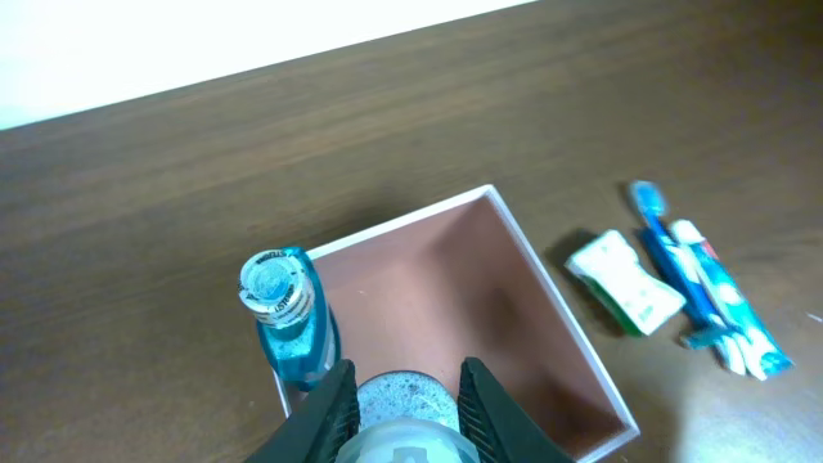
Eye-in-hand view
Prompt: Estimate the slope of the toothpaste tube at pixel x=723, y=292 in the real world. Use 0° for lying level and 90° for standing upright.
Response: 3 degrees

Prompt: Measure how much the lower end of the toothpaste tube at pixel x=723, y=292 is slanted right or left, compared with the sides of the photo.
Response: right by 33 degrees

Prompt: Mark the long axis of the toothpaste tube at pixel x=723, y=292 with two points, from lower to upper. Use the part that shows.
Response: x=777, y=376 and x=677, y=220

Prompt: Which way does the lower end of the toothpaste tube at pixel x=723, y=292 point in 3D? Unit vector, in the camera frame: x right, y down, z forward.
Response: [0.33, 0.87, -0.36]

